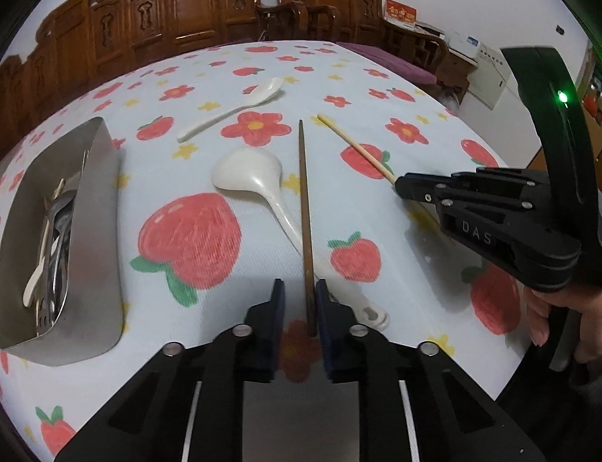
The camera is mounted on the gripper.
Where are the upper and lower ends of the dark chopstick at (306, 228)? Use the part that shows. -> (299, 120) and (312, 337)
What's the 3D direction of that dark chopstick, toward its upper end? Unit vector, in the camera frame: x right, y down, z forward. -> (-0.04, -0.85, 0.53)
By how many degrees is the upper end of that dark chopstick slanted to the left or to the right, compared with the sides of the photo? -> To the left by 3 degrees.
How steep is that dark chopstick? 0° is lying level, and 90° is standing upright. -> 0 degrees.
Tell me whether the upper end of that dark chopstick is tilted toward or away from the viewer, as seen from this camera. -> Away from the viewer.
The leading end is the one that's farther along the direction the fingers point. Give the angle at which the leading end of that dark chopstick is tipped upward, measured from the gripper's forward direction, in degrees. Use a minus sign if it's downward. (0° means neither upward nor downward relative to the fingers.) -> 42
